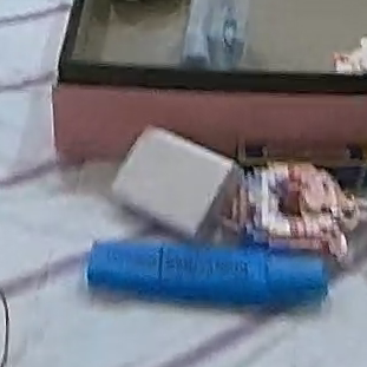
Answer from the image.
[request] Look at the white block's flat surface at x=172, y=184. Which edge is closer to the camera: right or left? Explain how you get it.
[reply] Normal (right, down, forward): [-0.33, -0.27, -0.91]
Result: Right
